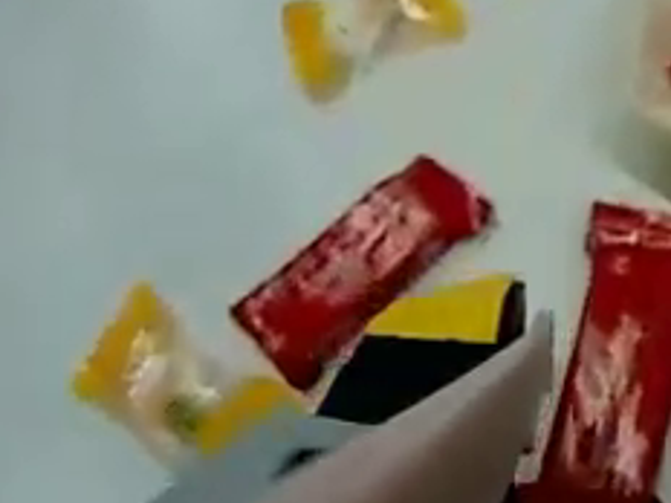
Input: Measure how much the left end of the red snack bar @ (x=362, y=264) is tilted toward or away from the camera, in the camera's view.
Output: toward the camera by 3°
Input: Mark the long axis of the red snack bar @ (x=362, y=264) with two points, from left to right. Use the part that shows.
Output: (x=264, y=354) and (x=461, y=171)
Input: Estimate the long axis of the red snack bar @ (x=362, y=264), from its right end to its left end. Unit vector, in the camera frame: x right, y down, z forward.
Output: (-0.74, 0.67, -0.03)
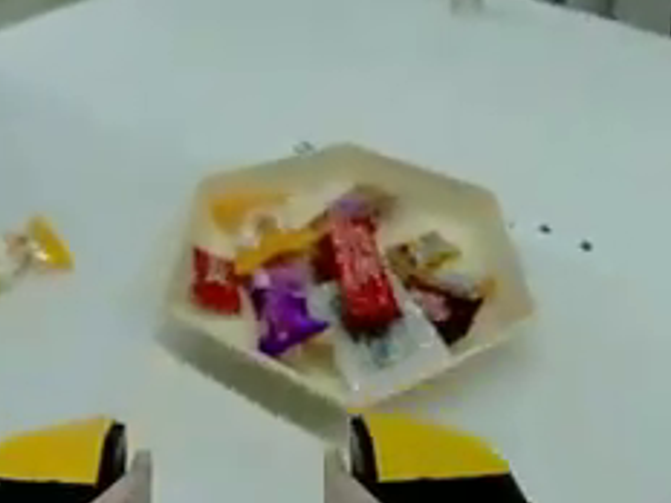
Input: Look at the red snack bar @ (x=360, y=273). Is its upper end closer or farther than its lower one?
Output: farther
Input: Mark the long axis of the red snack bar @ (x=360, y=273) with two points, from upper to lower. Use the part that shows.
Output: (x=343, y=213) and (x=376, y=332)
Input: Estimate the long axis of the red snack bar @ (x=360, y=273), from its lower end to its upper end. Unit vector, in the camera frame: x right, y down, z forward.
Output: (-0.16, -0.66, 0.73)
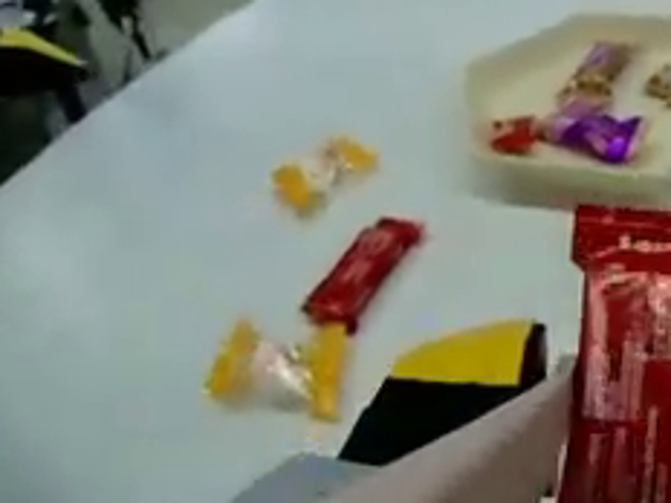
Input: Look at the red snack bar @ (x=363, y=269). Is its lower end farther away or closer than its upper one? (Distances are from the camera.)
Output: closer
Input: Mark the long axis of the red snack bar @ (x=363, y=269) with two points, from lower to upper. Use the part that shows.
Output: (x=317, y=324) and (x=410, y=214)
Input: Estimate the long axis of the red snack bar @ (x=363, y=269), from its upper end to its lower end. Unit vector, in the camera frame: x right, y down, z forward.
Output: (-0.61, 0.66, -0.44)
